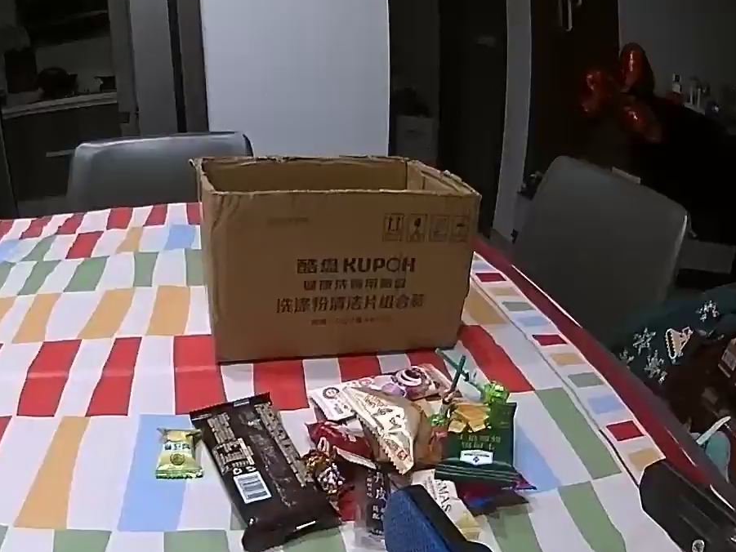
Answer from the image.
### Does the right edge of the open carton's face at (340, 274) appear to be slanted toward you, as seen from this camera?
no

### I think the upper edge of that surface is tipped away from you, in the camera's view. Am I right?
no

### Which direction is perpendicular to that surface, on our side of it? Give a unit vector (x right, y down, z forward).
[0.32, 0.42, -0.85]

